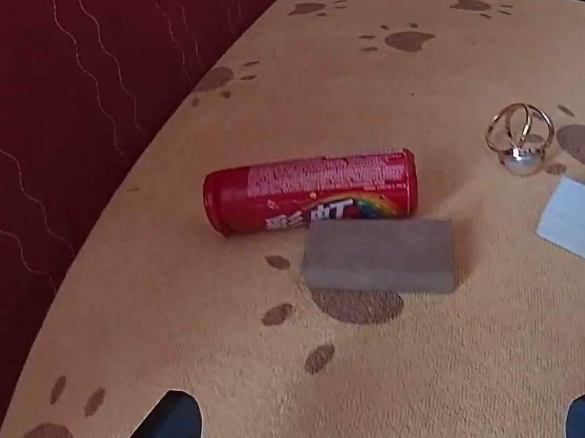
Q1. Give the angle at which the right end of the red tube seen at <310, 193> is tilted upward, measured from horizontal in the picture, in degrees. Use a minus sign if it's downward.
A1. 6

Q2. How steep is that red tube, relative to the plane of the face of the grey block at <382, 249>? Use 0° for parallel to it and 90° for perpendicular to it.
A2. 0°

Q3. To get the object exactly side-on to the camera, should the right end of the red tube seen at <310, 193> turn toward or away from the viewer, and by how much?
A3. turn it away from the viewer by 12°

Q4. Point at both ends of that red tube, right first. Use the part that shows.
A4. <417, 182> and <203, 207>

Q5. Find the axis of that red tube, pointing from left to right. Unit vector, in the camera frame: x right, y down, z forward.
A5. (0.97, -0.10, -0.23)

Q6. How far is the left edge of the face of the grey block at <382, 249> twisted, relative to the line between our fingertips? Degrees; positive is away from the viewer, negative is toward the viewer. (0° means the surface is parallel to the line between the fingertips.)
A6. 5

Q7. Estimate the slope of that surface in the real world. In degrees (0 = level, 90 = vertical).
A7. 4°

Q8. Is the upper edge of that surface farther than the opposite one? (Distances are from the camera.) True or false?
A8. true

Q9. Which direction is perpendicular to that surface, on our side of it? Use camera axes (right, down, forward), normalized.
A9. (-0.24, -0.62, -0.74)

